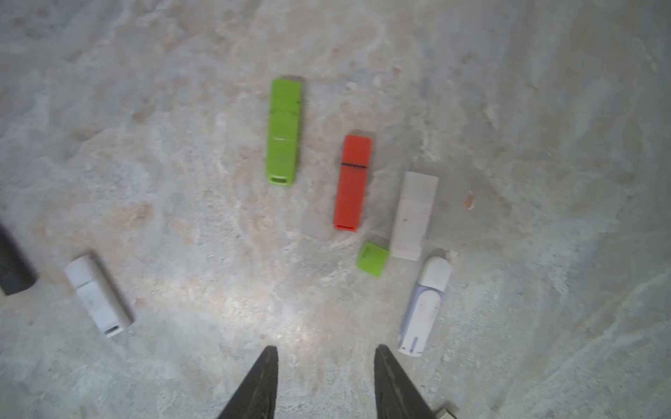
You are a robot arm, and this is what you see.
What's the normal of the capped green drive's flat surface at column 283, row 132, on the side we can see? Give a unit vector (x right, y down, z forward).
x=0.03, y=0.11, z=-0.99
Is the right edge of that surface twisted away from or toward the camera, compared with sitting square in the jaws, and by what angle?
0 degrees.
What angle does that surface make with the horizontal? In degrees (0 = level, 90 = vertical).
1 degree.
